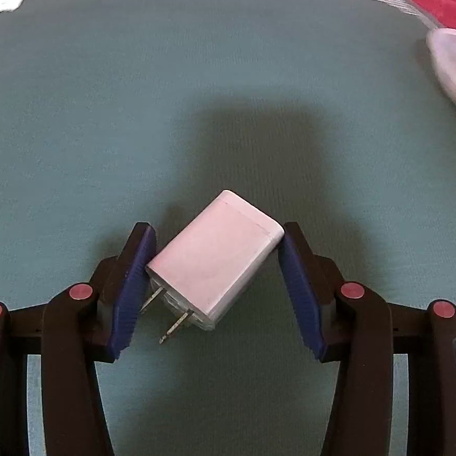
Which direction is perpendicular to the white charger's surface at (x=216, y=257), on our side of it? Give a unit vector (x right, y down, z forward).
x=0.07, y=-0.43, z=-0.90
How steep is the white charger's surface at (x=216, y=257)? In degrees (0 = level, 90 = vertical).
3 deg
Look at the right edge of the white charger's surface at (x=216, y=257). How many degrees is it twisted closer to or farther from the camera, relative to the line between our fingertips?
2 deg farther
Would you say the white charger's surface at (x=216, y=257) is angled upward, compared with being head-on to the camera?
yep
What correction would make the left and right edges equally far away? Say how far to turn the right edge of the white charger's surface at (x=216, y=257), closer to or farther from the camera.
turn it 2 deg closer to the camera
